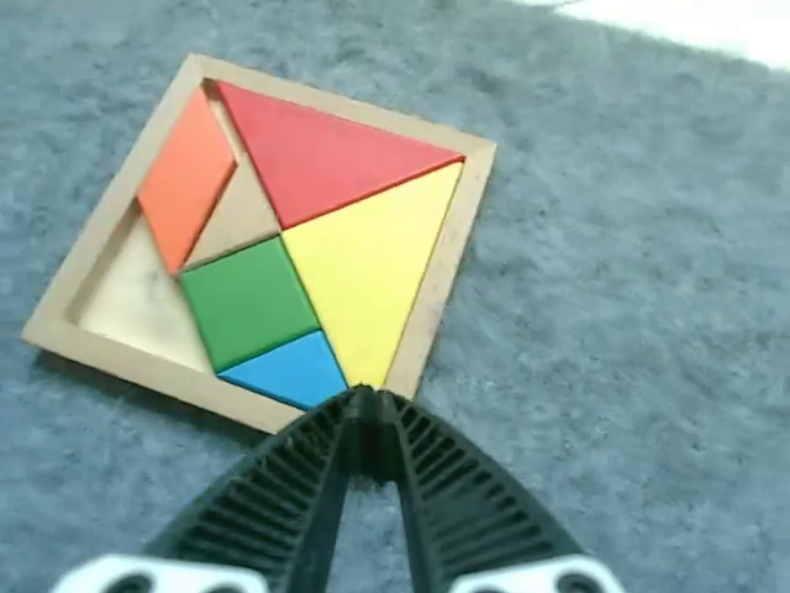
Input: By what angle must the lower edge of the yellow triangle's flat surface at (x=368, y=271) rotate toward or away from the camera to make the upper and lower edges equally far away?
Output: Turn it 22 deg away from the camera
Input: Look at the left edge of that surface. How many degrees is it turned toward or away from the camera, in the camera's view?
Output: 3 deg away
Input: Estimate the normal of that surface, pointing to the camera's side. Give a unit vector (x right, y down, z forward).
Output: x=0.00, y=-0.34, z=-0.94
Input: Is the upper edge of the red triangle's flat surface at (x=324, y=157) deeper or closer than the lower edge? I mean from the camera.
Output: Deeper
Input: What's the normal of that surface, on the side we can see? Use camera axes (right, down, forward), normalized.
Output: x=-0.01, y=-0.37, z=-0.93
